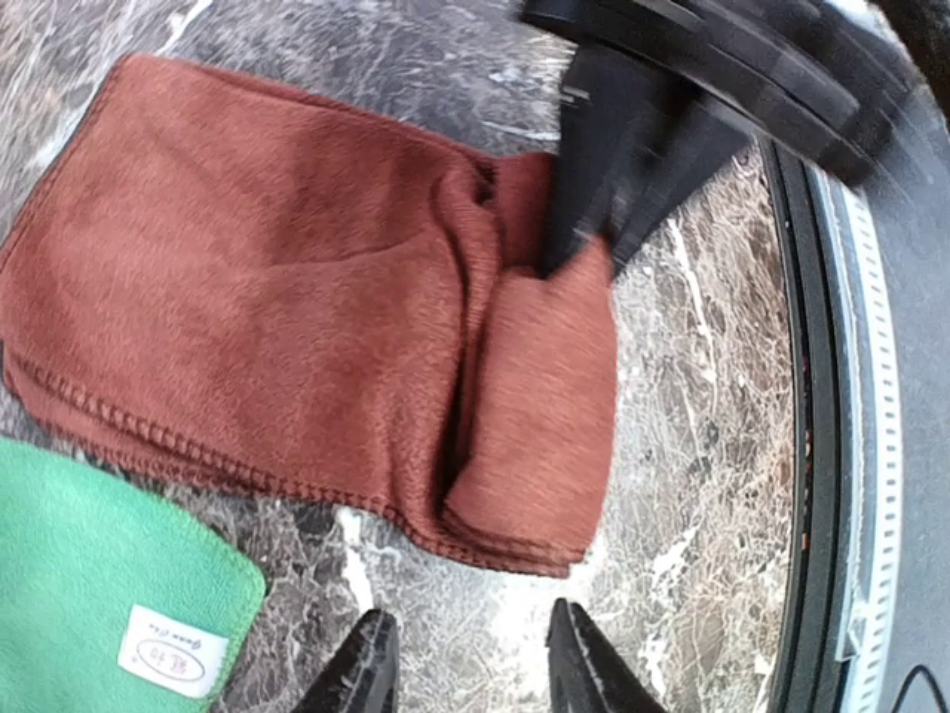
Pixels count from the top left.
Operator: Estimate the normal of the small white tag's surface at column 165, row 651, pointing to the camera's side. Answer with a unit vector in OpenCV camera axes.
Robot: (0.25, -0.30, -0.92)
